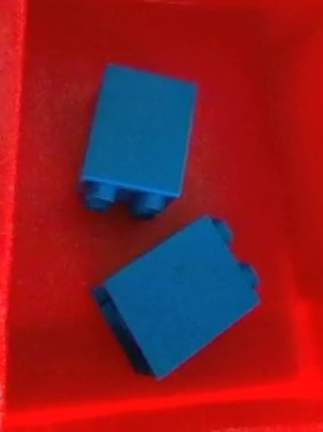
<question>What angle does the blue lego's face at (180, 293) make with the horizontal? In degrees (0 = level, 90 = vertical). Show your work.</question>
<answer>Normal (right, down, forward): [0.23, -0.13, -0.96]
Up: [0.22, -0.15, -0.96]
Result: 1°</answer>
